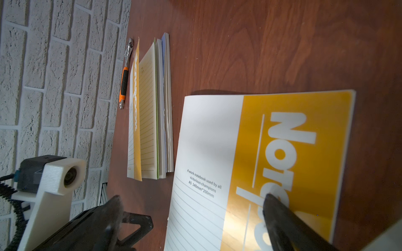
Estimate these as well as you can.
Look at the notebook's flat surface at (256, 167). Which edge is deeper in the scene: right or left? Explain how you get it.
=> Normal (right, down, forward): [-0.72, -0.10, -0.68]
Result: The left edge
